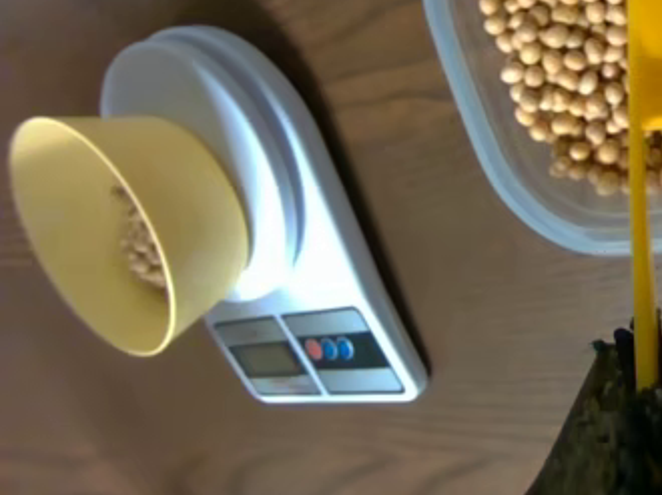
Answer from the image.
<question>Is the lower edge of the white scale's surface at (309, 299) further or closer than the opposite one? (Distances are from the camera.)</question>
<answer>further</answer>
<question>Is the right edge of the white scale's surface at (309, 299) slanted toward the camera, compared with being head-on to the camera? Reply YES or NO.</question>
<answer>YES</answer>
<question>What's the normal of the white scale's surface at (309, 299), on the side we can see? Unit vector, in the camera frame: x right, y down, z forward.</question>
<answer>[-0.69, 0.48, -0.54]</answer>
